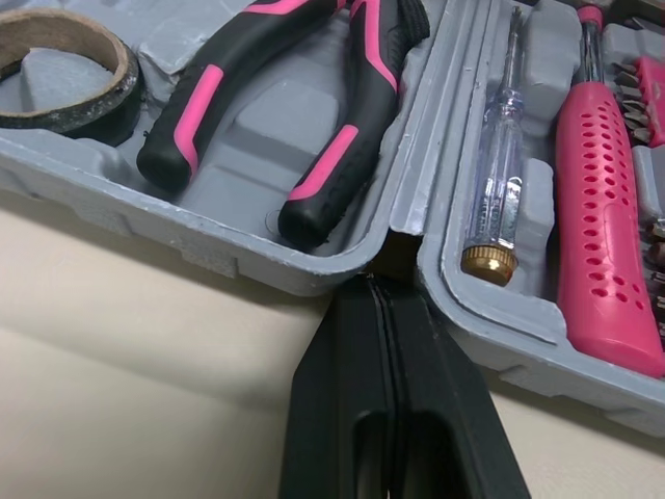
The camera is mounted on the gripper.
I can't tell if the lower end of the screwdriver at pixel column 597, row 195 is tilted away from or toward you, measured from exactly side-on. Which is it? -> toward
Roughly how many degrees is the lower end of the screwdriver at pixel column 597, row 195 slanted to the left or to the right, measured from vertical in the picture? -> right by 4 degrees
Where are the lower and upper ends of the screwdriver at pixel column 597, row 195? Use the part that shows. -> column 609, row 373 and column 583, row 7
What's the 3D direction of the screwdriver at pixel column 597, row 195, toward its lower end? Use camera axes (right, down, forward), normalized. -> [-0.31, 0.77, -0.55]
